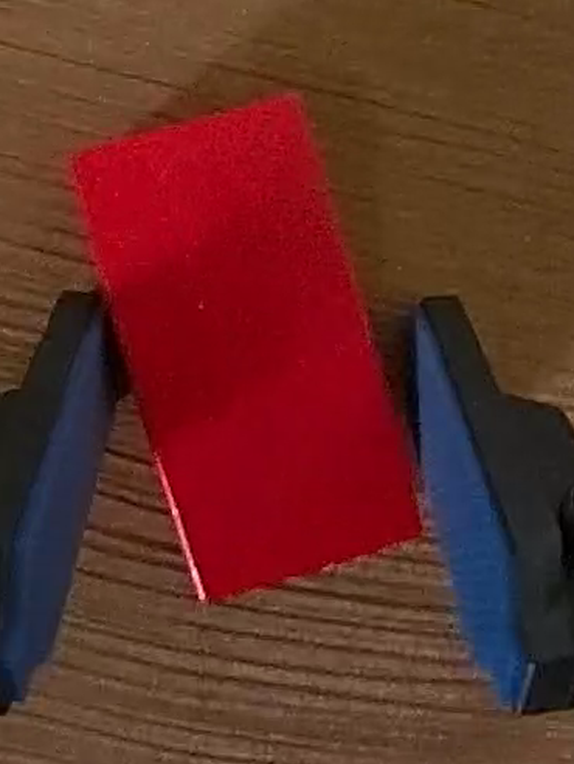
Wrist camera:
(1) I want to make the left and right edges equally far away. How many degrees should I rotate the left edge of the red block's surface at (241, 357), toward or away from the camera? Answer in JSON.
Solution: {"turn": "away", "degrees": 3}
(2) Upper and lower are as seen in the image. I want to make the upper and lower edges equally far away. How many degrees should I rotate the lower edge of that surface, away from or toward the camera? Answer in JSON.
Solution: {"turn": "toward", "degrees": 2}
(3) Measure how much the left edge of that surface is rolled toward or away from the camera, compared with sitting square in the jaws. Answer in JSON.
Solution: {"direction": "toward", "degrees": 3}
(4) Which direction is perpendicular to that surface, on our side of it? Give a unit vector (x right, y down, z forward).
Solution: (0.09, 0.06, -0.99)
